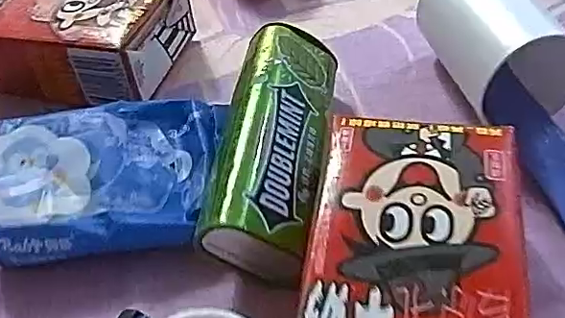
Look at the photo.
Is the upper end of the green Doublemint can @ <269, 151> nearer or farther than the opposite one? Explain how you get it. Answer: Ends: upper <300, 27>; lower <241, 276>
Axis, lower to upper (right, down, forward): [0.17, -0.79, 0.59]
Result: farther
